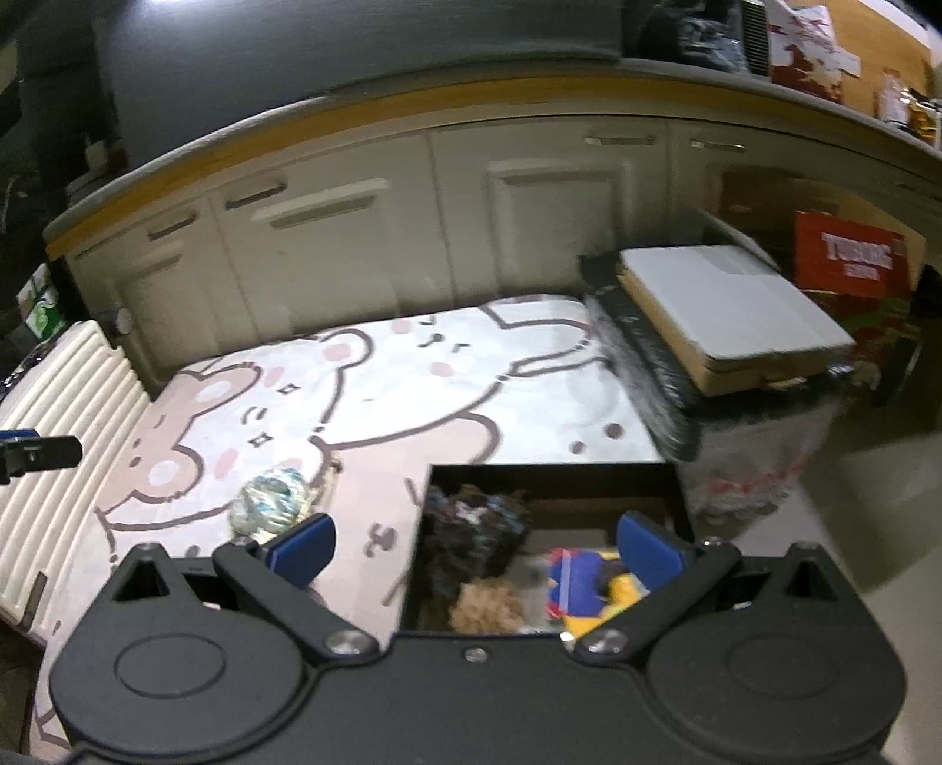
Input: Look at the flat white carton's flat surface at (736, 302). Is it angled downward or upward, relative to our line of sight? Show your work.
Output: Normal (right, down, forward): [-0.16, -0.78, -0.60]
Result: up
